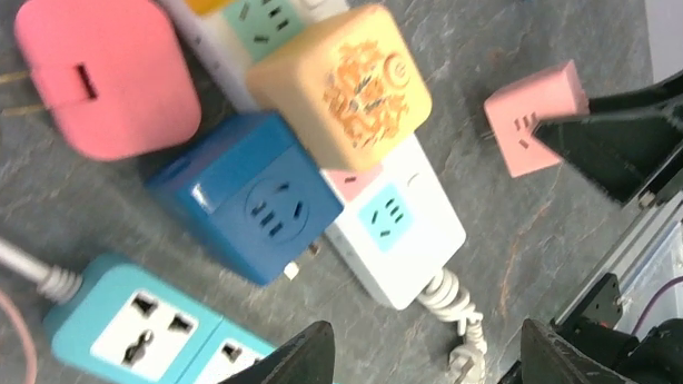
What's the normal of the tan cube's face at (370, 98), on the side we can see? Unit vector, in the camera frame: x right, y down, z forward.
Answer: [0.52, 0.08, -0.85]
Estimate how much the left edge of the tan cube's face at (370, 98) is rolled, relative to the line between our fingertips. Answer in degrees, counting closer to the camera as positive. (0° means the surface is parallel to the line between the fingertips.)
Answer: 41
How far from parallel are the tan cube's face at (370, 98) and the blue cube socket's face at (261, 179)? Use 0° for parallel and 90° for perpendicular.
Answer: 1°
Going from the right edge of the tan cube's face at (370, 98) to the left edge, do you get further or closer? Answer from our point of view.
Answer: closer
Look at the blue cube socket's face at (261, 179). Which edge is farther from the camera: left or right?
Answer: the right edge
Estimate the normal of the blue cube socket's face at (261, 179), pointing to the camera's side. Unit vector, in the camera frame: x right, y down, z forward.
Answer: [0.52, 0.06, -0.85]
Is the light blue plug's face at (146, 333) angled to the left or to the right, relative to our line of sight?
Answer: to the right
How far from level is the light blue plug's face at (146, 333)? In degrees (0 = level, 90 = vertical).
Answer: 0°
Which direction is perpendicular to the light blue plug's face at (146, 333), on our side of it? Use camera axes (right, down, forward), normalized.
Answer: [0.53, 0.06, -0.85]
